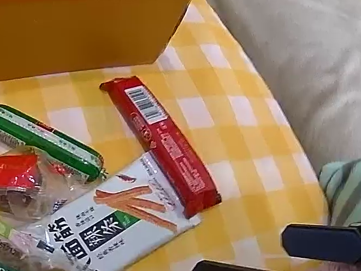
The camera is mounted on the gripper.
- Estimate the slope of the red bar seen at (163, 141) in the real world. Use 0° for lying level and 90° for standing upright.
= 3 degrees
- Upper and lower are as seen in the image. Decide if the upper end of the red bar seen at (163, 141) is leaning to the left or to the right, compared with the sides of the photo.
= Left
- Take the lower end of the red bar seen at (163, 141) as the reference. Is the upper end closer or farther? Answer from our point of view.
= Farther
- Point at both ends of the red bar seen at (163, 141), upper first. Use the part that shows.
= (114, 74) and (209, 210)
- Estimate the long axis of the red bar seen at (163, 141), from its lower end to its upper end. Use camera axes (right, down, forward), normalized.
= (-0.56, -0.78, 0.29)
